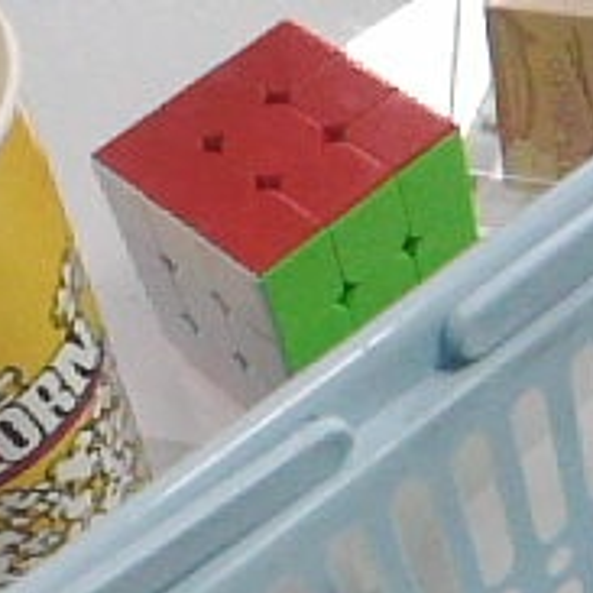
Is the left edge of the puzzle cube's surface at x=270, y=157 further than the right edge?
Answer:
Yep
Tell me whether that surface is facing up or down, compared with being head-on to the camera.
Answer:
Up
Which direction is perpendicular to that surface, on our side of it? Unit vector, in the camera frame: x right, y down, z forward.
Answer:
(-0.21, -0.70, -0.69)
